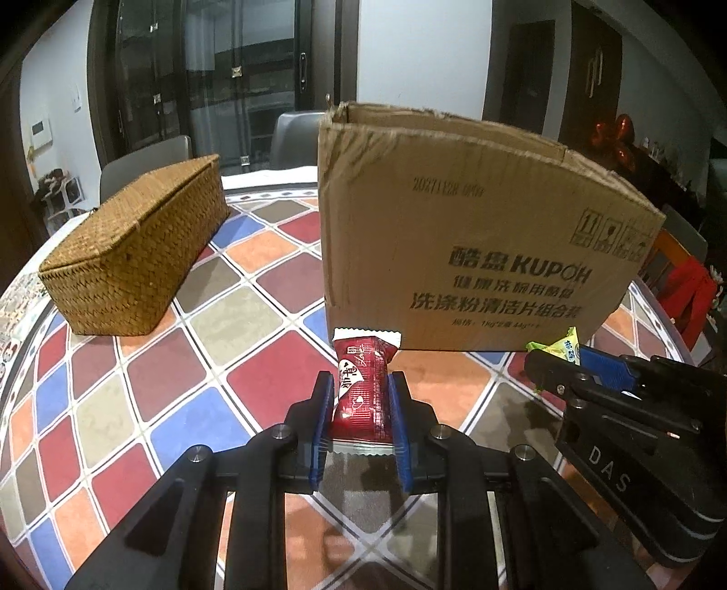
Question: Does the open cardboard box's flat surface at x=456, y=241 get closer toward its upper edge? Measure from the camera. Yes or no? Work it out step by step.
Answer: Normal (right, down, forward): [-0.04, 0.69, -0.72]
Result: Yes.

